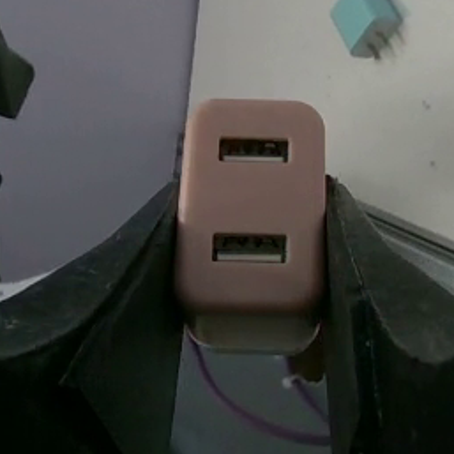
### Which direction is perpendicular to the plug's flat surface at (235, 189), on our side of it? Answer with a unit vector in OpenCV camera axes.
x=-0.07, y=-0.24, z=-0.97

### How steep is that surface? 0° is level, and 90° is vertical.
60°

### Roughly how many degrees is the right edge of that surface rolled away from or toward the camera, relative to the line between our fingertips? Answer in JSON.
{"direction": "away", "degrees": 1}

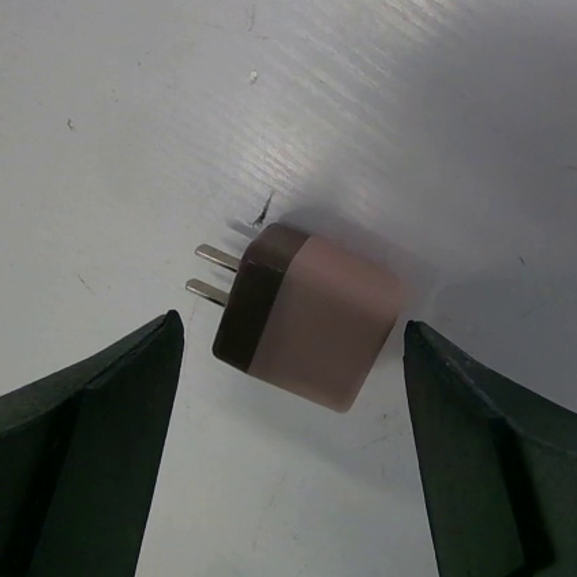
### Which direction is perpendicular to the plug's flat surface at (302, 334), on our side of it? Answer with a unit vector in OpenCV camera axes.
x=-0.27, y=0.40, z=-0.87

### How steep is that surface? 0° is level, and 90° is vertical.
2°

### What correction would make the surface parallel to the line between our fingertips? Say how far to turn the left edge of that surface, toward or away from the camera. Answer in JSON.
{"turn": "toward", "degrees": 13}

